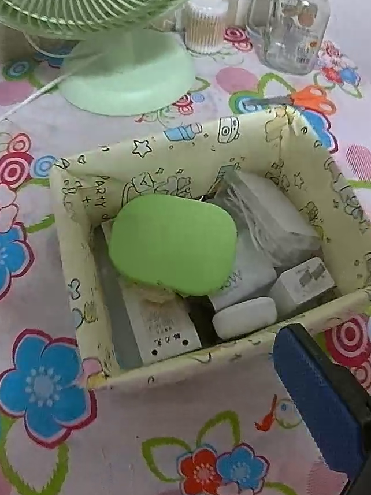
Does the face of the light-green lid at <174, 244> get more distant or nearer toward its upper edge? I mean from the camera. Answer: More distant
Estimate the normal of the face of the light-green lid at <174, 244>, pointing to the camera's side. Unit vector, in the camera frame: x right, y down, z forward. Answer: x=0.06, y=-0.39, z=-0.92
